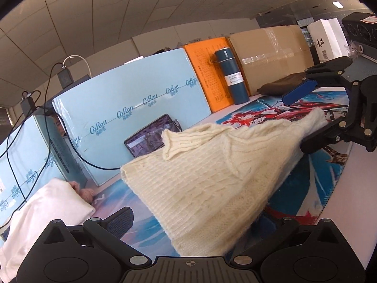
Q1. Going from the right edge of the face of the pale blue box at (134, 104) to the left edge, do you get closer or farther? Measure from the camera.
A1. Closer.

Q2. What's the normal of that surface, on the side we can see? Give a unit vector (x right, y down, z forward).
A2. x=0.56, y=-0.01, z=-0.83

